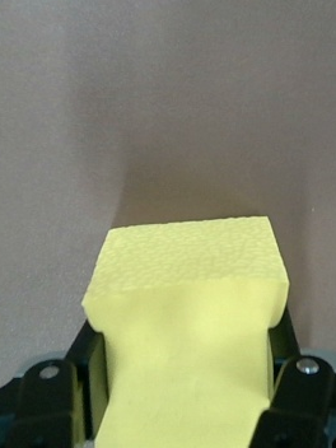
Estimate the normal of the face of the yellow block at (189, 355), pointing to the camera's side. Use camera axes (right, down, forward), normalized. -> x=-0.05, y=0.23, z=-0.97
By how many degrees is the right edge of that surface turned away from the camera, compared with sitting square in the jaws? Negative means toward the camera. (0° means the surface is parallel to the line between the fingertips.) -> 3
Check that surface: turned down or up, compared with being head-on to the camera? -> Down.
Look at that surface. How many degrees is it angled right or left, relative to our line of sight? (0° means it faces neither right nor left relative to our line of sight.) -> 0°.
